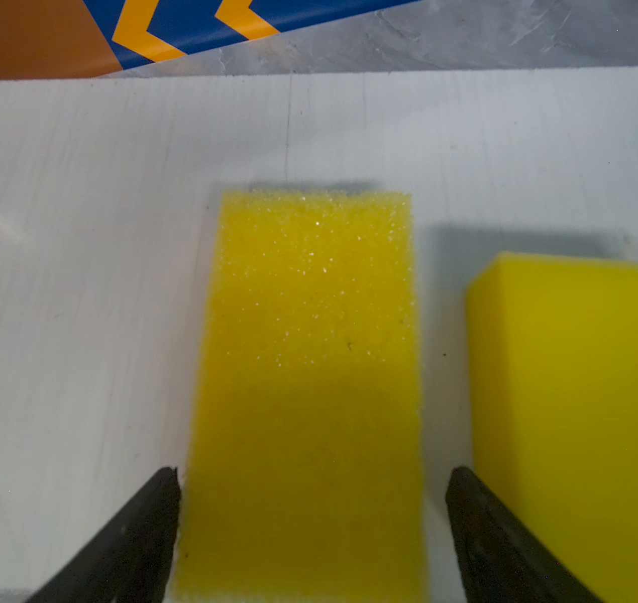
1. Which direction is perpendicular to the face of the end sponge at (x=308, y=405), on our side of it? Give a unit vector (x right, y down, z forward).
[-0.04, -0.28, -0.96]
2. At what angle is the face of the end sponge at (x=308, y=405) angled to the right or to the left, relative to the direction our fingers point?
To the left by 4°.
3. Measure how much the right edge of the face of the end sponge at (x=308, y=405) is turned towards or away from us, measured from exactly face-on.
Towards us by 4°.
